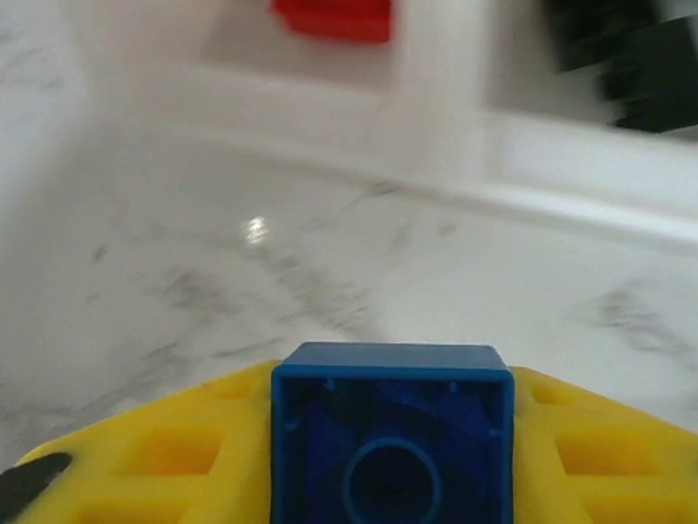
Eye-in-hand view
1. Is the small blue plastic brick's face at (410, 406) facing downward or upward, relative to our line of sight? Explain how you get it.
Normal (right, down, forward): (-0.18, 0.10, -0.98)
Result: Downward
